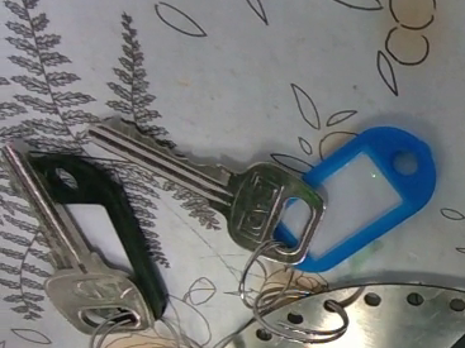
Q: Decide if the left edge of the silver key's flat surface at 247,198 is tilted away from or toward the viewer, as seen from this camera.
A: away from the viewer
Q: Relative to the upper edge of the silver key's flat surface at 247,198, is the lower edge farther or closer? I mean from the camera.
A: farther
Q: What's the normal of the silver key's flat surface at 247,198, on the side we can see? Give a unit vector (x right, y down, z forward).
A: (-0.47, 0.32, -0.82)
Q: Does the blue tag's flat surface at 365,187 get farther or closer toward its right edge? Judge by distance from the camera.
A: closer
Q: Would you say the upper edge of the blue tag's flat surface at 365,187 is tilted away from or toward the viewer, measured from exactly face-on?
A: toward the viewer
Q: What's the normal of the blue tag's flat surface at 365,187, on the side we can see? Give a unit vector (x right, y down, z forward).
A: (-0.41, 0.39, -0.83)
